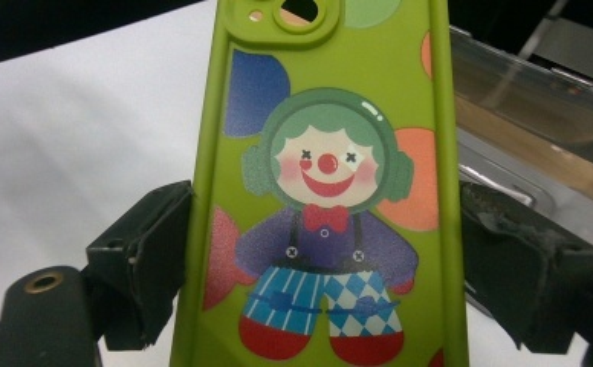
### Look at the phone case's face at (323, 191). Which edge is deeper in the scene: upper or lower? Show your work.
Normal (right, down, forward): x=-0.04, y=-0.23, z=-0.97
Result: The upper edge

